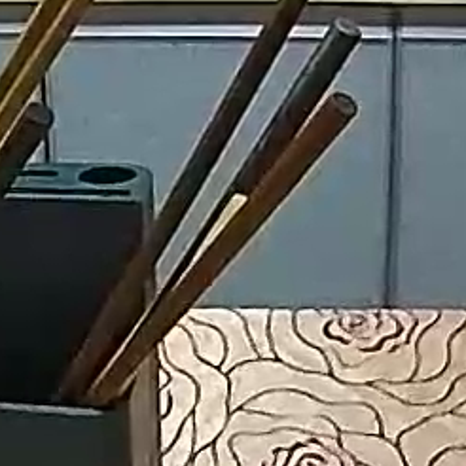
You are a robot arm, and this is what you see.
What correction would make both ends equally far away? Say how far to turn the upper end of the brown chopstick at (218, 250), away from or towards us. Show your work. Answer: Ends: upper (345, 94); lower (88, 404)
Axis, lower to upper (right, down, forward): [0.50, -0.60, -0.62]
Result: turn it 41° away from us
